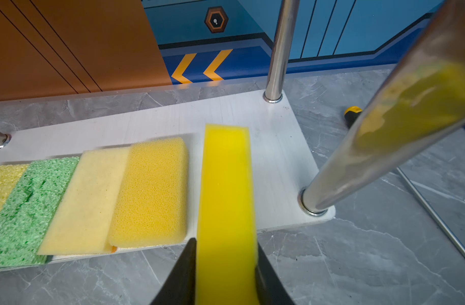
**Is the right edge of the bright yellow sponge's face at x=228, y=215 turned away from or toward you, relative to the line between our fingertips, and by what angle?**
0 degrees.

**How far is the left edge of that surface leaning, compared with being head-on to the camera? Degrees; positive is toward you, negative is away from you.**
2

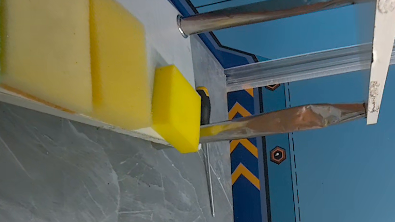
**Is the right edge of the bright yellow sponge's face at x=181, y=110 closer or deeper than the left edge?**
Deeper.

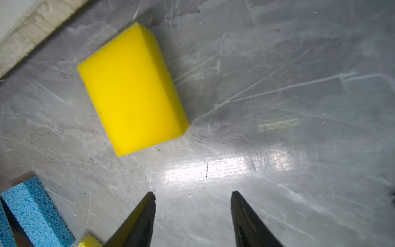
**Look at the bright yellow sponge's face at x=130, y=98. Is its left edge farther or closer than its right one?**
Farther.

